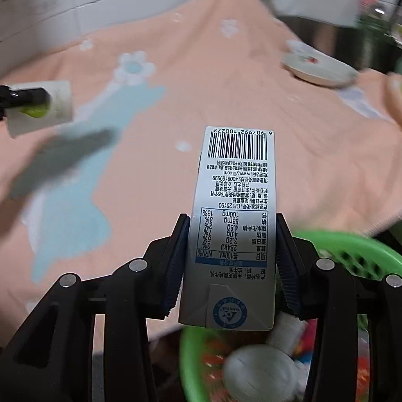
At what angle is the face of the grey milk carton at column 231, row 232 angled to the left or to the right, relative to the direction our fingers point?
left by 4 degrees
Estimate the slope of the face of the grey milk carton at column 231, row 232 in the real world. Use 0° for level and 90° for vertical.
18 degrees
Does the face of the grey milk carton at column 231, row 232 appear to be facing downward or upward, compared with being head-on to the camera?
up
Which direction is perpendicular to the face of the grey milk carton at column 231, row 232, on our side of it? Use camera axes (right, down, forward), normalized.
x=-0.15, y=-0.35, z=-0.92
